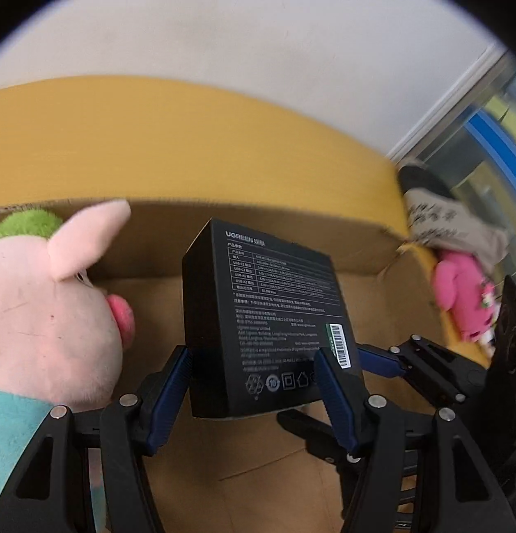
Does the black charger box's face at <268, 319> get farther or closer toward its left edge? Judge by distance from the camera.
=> closer
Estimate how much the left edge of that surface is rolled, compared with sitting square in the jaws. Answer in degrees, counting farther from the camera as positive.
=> -33
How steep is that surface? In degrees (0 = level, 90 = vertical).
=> 10°
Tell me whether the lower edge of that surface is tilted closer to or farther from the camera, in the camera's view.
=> closer
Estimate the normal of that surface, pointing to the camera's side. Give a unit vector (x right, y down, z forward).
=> x=0.57, y=-0.44, z=-0.69
